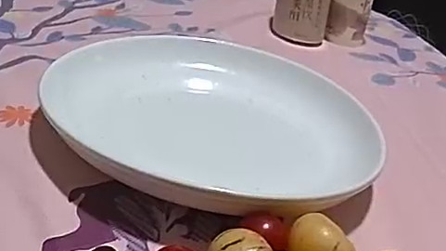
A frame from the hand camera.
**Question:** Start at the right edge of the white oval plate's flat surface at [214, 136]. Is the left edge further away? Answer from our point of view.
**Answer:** No

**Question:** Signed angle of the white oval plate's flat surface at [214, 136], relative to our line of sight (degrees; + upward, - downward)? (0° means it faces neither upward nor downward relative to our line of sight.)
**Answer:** 61

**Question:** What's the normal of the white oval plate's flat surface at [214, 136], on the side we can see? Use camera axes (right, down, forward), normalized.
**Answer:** [0.18, -0.87, -0.46]

